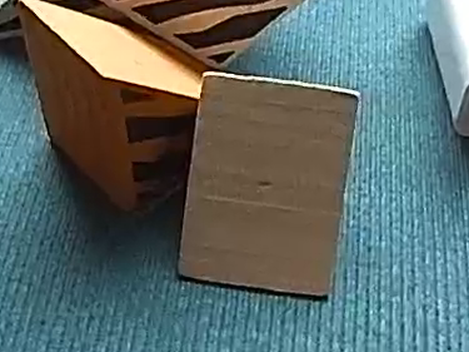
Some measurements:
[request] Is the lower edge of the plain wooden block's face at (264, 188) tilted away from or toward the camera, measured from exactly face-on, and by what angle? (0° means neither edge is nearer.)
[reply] 5° away from the camera
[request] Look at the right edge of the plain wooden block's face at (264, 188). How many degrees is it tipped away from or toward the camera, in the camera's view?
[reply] 3° toward the camera
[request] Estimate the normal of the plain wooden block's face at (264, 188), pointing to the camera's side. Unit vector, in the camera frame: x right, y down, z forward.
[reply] x=-0.10, y=0.07, z=-0.99
